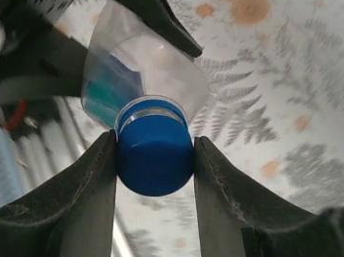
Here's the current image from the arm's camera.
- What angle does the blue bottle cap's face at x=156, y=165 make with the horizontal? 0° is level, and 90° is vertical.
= 54 degrees
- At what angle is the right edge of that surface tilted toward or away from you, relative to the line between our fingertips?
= 7 degrees away
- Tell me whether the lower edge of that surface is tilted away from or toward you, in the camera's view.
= away
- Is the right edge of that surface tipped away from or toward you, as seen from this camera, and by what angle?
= 7 degrees away
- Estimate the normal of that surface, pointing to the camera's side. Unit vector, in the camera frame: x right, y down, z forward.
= [0.14, 0.54, -0.83]
